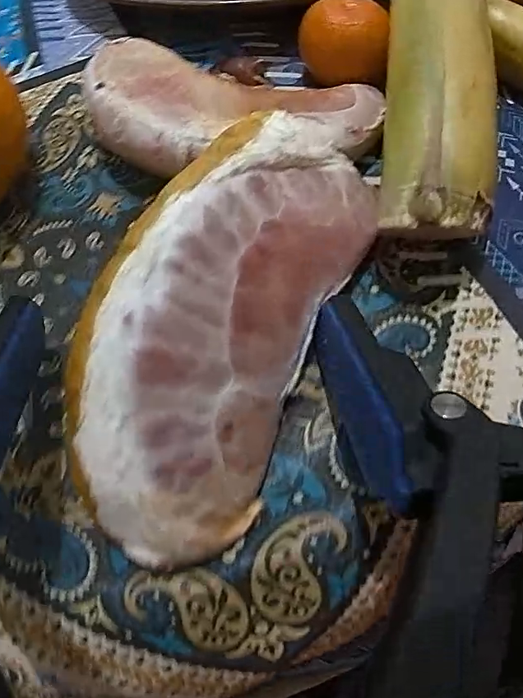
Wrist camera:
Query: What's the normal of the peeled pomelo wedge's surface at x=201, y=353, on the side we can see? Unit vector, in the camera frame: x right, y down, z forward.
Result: [0.46, -0.06, -0.89]
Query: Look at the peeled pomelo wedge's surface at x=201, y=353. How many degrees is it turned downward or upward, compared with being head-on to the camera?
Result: upward by 3 degrees
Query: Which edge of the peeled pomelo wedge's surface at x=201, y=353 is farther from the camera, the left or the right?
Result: the right edge
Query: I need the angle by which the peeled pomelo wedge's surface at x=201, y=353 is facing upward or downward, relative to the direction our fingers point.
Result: upward by 38 degrees
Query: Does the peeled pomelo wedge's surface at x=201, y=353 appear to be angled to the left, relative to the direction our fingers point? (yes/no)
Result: no
